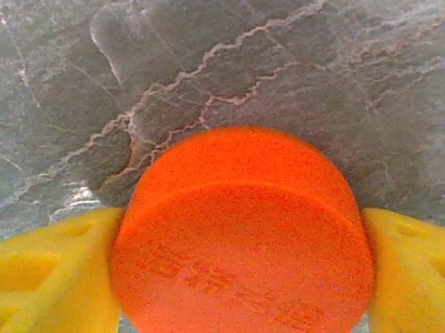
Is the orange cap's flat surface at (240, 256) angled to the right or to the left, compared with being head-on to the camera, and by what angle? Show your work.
Normal (right, down, forward): x=-0.08, y=0.57, z=-0.82
Result: Left by 4°
